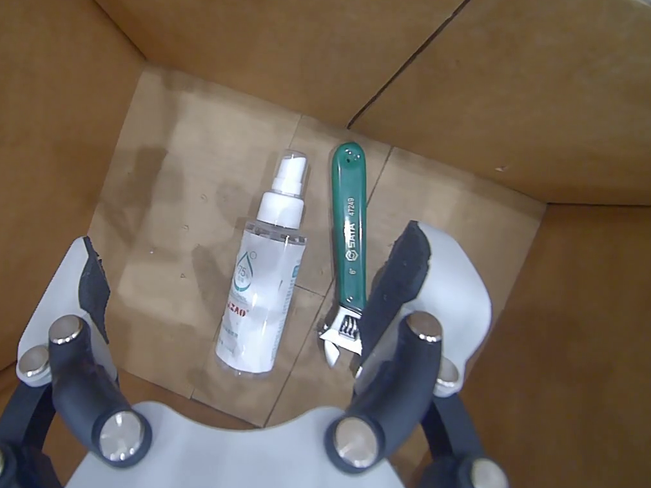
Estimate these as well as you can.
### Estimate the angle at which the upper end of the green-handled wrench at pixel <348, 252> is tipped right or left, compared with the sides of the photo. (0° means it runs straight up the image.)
Right by 1°.

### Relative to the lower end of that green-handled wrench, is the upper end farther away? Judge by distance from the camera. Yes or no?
No.

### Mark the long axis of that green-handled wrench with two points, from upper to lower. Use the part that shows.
<348, 142> and <346, 368>

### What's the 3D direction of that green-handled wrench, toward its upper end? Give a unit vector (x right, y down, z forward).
x=0.01, y=-0.99, z=-0.13

